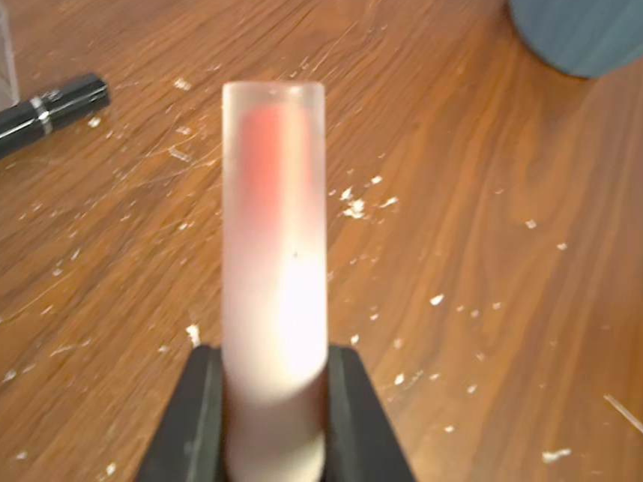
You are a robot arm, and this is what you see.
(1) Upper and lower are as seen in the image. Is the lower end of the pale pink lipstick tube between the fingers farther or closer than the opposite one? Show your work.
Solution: Ends: lower (276,481); upper (275,82)
Axis, upper to lower (right, down, forward): [0.00, 0.99, 0.16]
Result: farther
